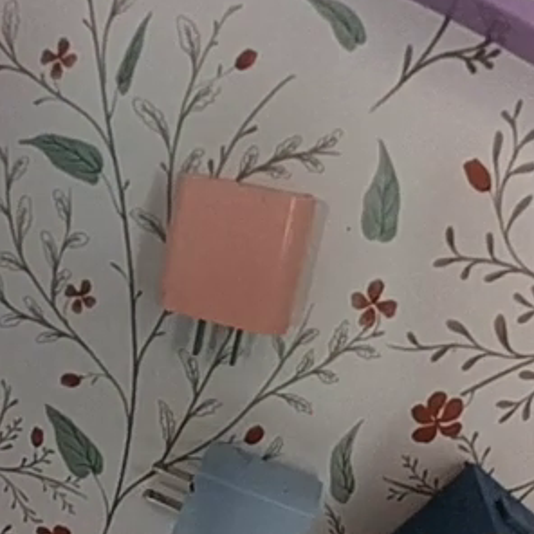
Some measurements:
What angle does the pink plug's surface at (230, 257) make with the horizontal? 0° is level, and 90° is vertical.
1 degree
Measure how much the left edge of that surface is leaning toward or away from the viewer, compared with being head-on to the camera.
away from the viewer by 12 degrees
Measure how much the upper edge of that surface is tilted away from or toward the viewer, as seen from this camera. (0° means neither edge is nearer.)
toward the viewer by 8 degrees
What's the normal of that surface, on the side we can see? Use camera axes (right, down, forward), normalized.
[-0.15, 0.15, -0.98]
